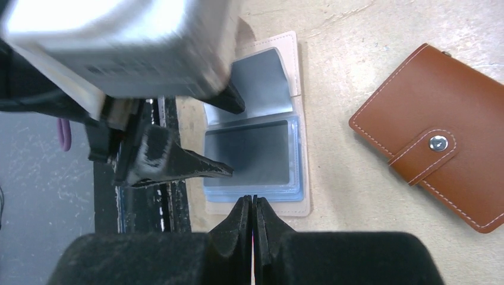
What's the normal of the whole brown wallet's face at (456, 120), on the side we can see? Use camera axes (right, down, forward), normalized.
[-0.48, -0.11, -0.87]
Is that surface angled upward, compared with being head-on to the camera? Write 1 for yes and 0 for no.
1
